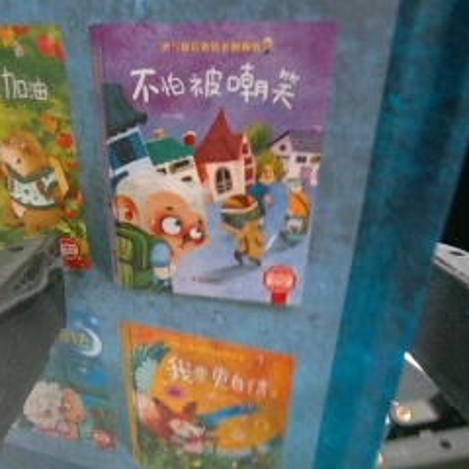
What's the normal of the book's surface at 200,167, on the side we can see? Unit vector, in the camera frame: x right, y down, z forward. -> [-0.16, 0.39, -0.91]
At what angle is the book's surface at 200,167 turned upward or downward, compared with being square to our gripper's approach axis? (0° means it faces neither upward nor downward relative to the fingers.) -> down by 6°
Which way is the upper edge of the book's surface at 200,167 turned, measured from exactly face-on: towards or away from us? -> towards
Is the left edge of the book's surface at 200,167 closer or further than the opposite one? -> further
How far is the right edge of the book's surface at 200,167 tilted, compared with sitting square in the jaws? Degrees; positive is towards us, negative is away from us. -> 15
